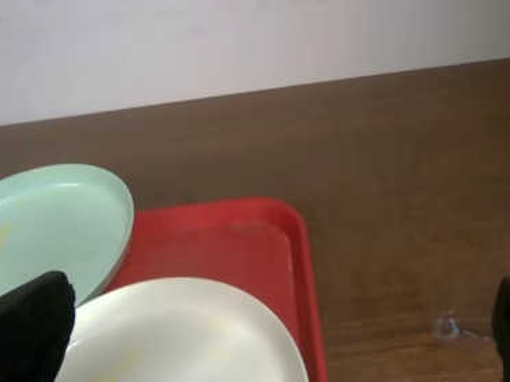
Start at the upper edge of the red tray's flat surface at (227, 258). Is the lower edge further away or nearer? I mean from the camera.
Nearer.
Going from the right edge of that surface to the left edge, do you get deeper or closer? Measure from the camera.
Deeper.
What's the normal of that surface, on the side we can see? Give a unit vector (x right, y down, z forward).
[-0.15, -0.79, -0.59]
